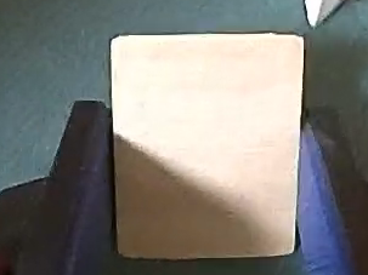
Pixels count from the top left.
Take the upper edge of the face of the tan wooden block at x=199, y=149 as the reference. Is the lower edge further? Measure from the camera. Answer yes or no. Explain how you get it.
Normal (right, down, forward): [-0.01, 0.30, -0.95]
Result: Yes.
